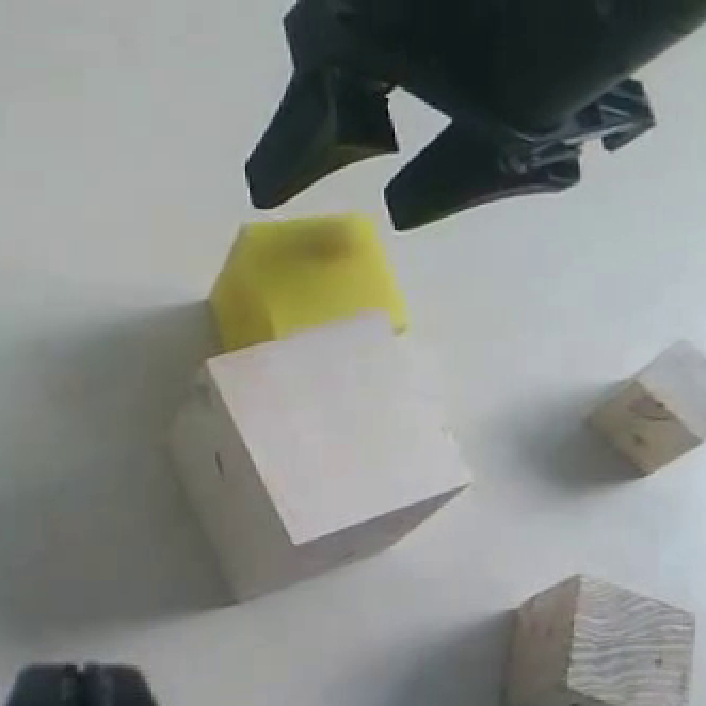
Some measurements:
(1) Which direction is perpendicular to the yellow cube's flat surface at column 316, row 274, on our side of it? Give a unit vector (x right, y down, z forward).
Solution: x=0.34, y=-0.47, z=-0.82
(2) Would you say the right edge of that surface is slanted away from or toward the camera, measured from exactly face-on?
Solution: away
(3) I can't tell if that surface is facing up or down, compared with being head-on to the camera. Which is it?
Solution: up
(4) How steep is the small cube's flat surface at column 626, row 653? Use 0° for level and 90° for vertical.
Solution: 1°
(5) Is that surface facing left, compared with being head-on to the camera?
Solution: no
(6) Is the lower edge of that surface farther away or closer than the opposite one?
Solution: closer
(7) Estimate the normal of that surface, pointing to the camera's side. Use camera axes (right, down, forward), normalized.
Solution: x=0.34, y=-0.48, z=-0.81
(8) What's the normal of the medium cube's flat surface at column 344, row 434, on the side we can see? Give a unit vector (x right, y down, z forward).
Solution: x=0.34, y=-0.48, z=-0.81
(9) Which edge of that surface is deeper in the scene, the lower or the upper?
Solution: upper
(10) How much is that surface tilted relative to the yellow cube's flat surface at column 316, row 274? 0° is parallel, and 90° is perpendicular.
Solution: 1°
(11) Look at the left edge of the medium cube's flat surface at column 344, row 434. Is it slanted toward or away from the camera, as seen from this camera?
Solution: toward
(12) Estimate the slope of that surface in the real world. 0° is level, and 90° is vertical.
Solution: 1°
